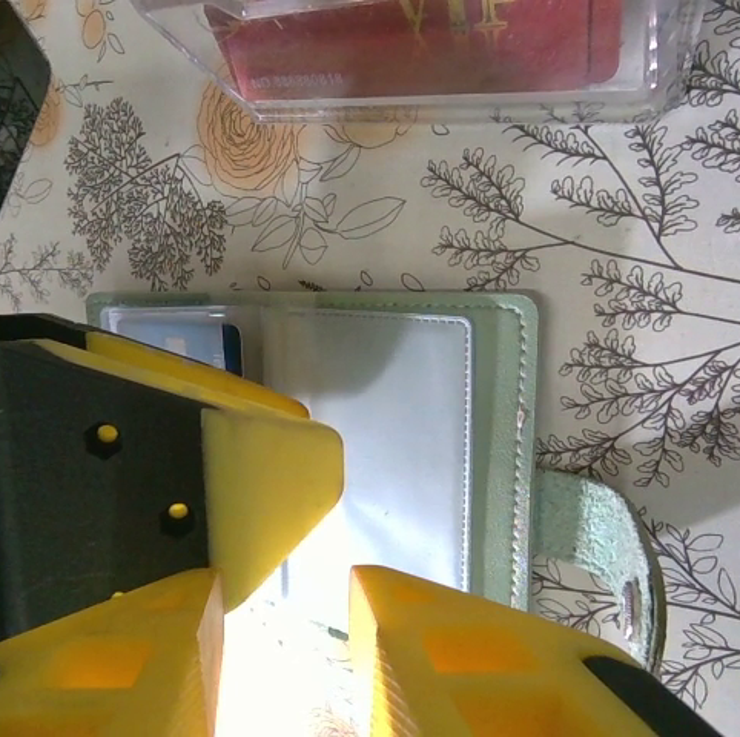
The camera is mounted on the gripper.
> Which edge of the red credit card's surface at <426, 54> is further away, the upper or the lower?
the lower edge
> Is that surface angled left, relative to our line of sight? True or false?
true
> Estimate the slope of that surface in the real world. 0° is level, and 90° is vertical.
48 degrees
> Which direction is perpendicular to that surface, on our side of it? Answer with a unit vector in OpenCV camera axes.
x=-0.41, y=0.83, z=-0.38
